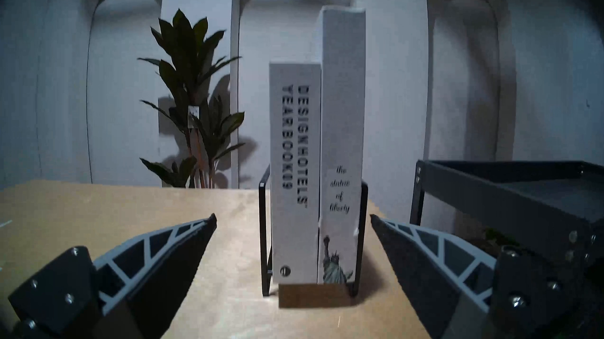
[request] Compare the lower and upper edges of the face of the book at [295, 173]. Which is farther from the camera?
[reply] Lower
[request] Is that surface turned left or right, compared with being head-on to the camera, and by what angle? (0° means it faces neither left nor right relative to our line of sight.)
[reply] Right by 3°
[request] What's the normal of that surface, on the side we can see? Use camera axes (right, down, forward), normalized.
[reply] [0.08, 0.21, -0.98]
